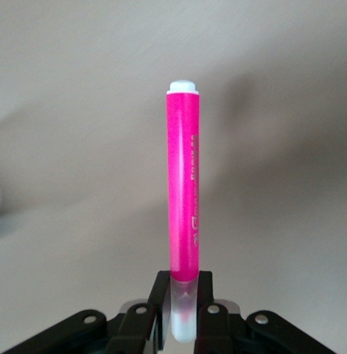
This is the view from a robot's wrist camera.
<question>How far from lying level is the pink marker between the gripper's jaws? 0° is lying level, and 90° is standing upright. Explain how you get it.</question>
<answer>Ends: lower (184,341); upper (182,80)
Axis, upper to lower (right, down, forward): (0.01, 0.98, 0.20)
Up: (-0.19, 0.42, -0.89)
Result: 14°.</answer>
